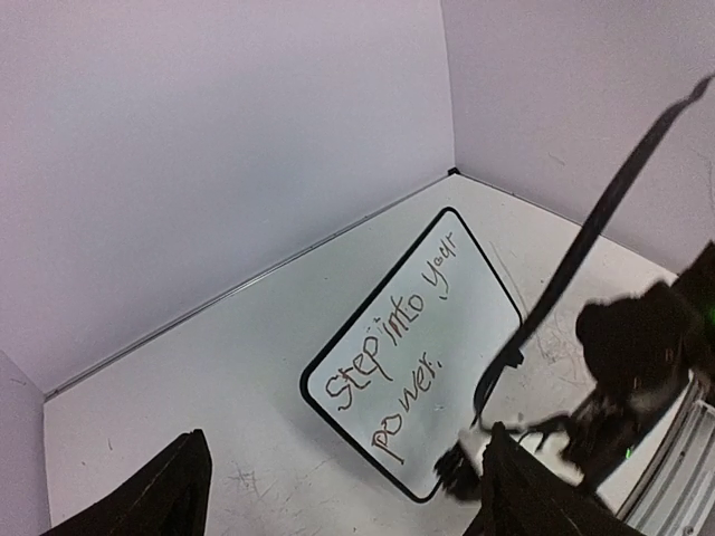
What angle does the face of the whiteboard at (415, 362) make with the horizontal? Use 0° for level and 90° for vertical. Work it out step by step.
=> Normal (right, down, forward): x=0.58, y=-0.19, z=-0.79
Up: x=-0.16, y=-0.77, z=-0.61
Result: 57°
